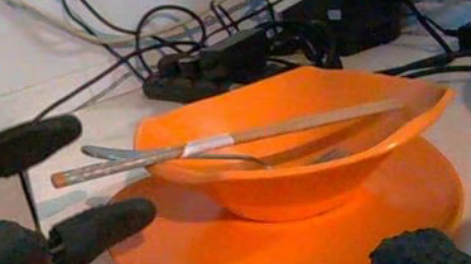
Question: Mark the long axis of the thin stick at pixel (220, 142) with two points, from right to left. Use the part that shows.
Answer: (401, 101) and (51, 180)

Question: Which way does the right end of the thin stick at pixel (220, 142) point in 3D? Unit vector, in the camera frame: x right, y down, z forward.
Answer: x=0.93, y=-0.20, z=0.31

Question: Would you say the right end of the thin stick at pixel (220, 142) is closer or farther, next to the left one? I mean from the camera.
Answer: farther

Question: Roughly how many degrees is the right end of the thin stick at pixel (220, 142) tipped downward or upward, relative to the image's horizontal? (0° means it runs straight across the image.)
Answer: 13° up

